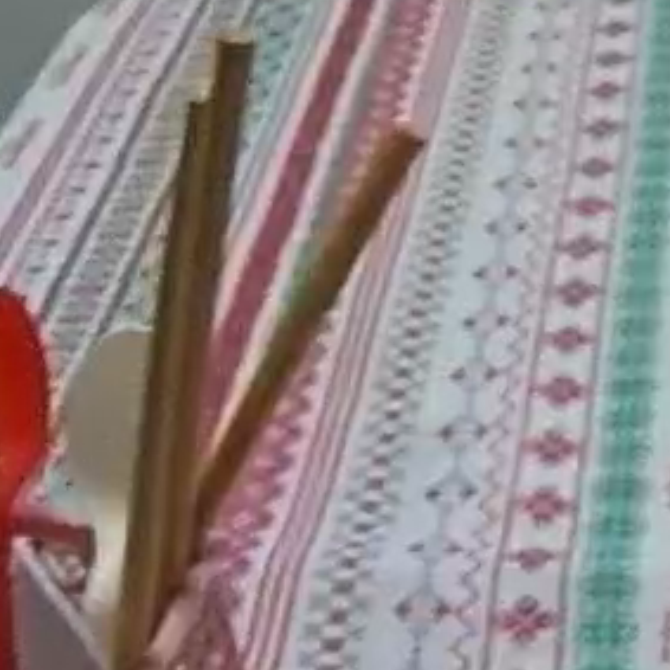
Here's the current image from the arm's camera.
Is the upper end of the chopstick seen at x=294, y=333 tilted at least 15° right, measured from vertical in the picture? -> yes
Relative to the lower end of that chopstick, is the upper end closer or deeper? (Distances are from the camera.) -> closer
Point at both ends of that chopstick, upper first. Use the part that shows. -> x=409, y=127 and x=184, y=541
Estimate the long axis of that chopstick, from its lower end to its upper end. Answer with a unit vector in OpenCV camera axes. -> x=0.45, y=-0.80, z=-0.39
